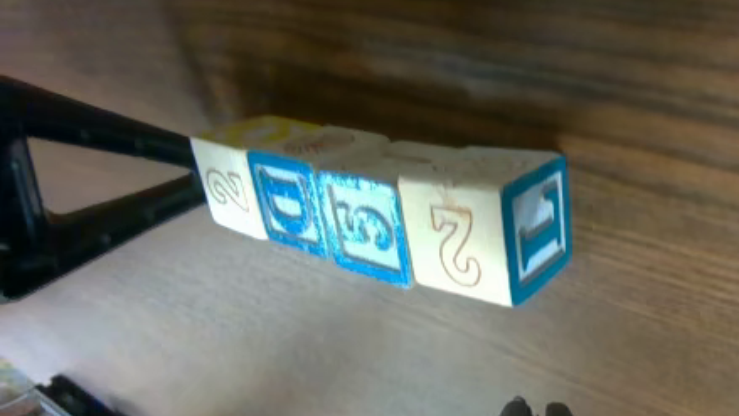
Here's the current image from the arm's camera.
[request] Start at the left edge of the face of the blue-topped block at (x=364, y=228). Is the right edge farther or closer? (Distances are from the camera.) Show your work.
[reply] Normal (right, down, forward): [-0.71, 0.37, -0.60]
Result: Closer
